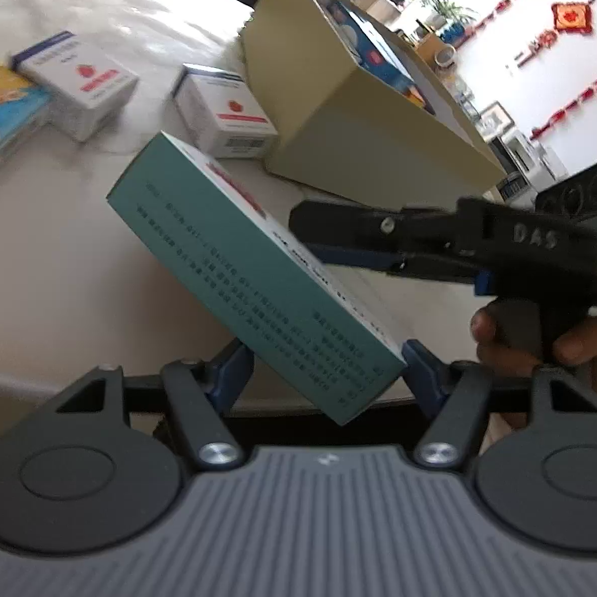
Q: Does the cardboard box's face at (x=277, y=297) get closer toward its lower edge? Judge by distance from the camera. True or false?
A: false
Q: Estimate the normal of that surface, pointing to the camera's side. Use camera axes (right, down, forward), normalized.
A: (-0.01, 0.29, -0.96)
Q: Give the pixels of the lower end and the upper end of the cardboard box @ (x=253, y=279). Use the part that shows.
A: (x=375, y=400) and (x=138, y=152)
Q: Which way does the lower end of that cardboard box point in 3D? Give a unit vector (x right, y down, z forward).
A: (0.68, 0.70, 0.22)
